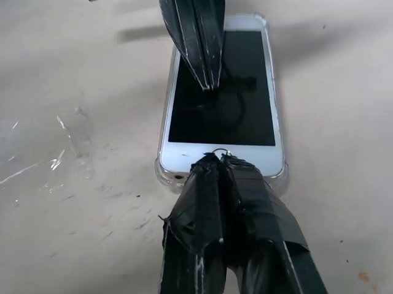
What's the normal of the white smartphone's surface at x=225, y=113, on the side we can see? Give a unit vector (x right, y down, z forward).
(-0.04, -0.45, -0.89)

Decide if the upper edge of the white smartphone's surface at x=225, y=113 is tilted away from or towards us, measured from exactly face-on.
Away

